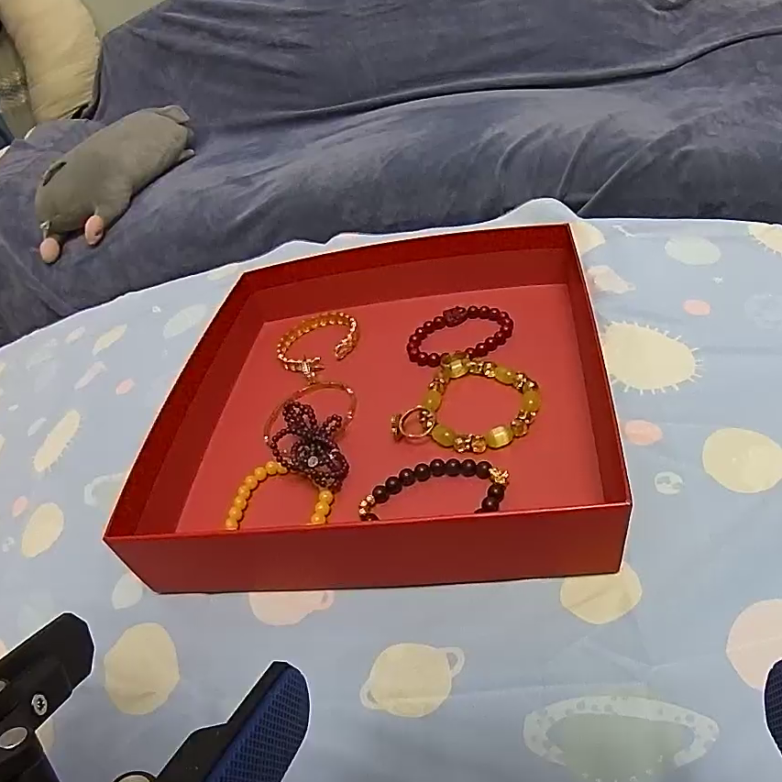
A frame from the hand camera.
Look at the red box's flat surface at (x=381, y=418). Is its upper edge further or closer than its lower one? further
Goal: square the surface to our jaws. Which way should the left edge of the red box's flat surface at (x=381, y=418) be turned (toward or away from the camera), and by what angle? turn it toward the camera by 3 degrees
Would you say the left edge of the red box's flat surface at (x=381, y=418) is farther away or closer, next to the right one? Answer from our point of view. farther away
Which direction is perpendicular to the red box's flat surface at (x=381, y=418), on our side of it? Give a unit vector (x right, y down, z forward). (-0.23, -0.74, -0.63)
